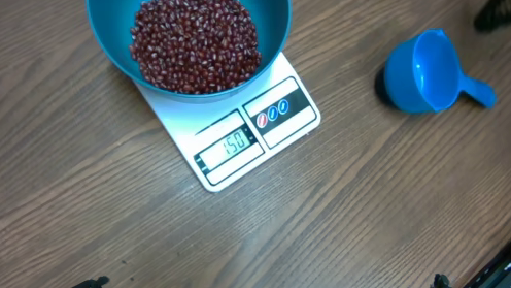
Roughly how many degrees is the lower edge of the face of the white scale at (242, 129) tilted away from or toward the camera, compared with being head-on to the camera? 10° toward the camera.
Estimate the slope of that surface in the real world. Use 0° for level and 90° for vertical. 6°.
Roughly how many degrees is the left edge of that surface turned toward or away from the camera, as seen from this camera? 7° toward the camera.
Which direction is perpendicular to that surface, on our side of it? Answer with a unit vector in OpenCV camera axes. (0.16, -0.14, -0.98)
